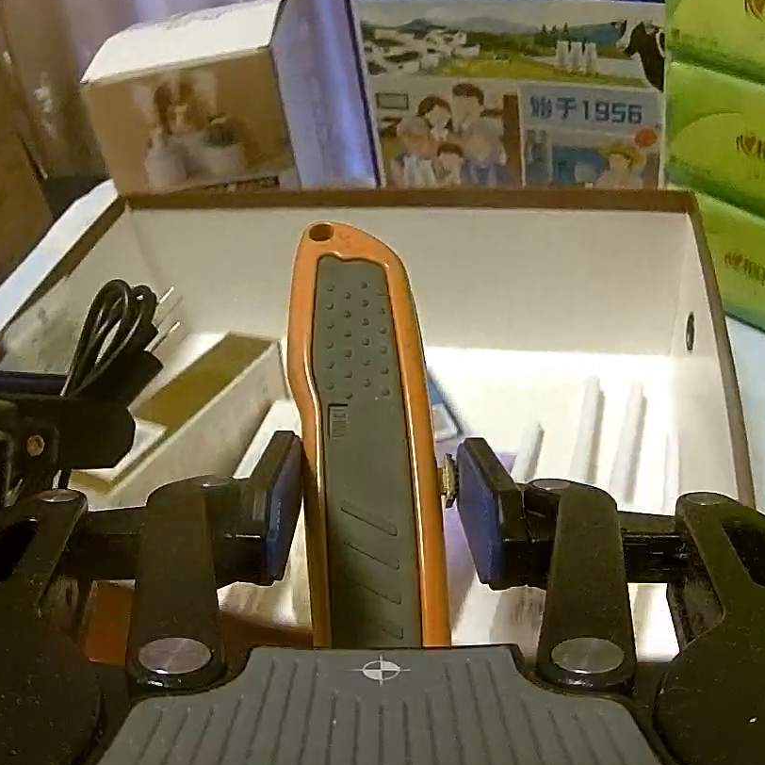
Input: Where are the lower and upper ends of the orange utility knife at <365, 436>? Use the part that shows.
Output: <388, 651> and <345, 220>
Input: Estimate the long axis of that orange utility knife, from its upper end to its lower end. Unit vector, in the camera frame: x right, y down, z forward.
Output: x=0.10, y=0.87, z=-0.49
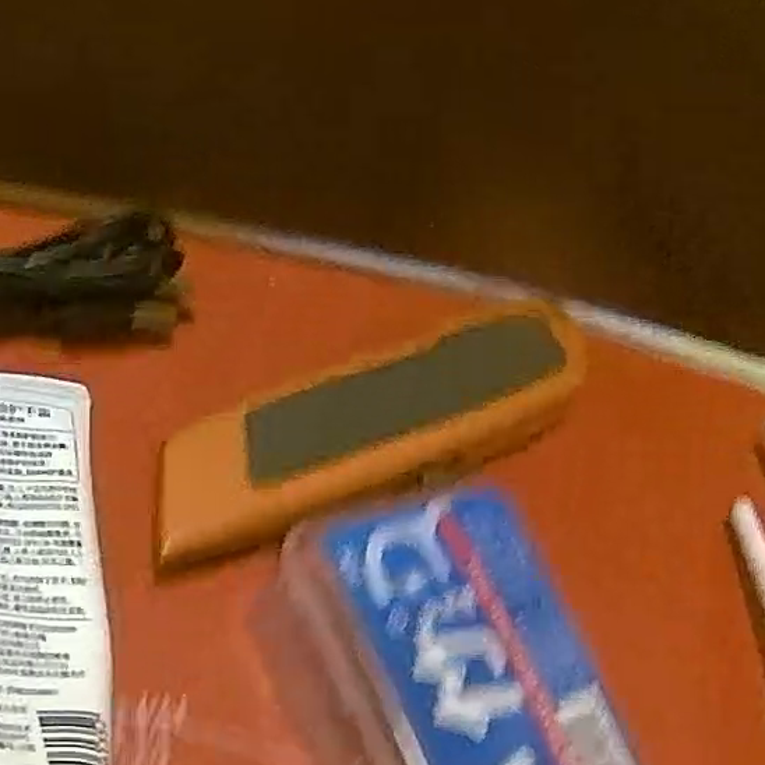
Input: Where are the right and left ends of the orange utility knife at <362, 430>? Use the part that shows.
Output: <584, 344> and <139, 518>
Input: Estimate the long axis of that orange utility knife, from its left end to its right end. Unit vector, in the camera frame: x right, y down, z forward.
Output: x=0.72, y=-0.26, z=0.65
